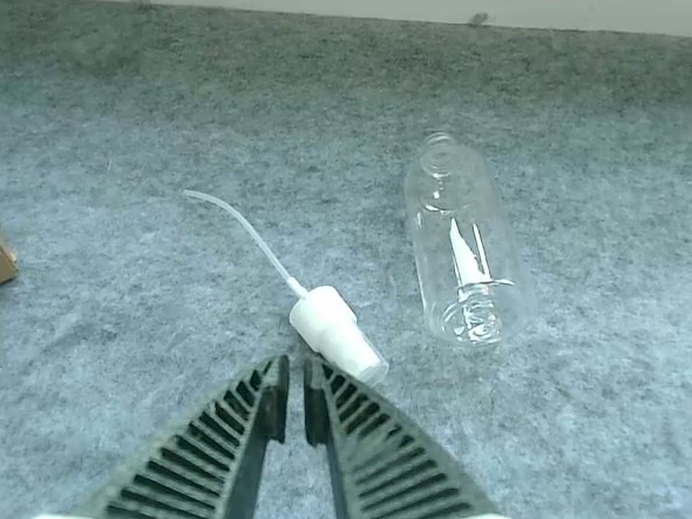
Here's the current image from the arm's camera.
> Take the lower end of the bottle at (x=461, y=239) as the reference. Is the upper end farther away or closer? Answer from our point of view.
Farther away
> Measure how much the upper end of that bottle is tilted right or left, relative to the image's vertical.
Left by 13 deg
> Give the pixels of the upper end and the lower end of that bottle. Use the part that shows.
(x=437, y=133) and (x=485, y=345)
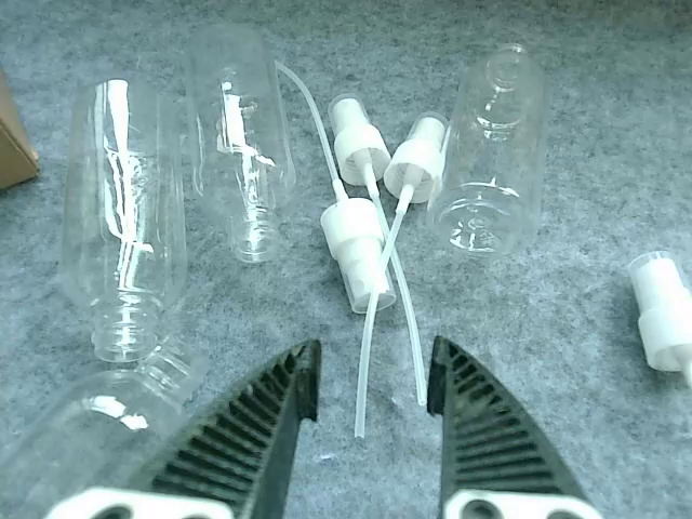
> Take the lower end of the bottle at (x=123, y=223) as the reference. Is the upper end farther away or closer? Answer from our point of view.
Farther away
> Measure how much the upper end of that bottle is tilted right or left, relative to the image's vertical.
Right by 1 deg
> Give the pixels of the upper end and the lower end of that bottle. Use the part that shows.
(x=125, y=80) and (x=121, y=362)
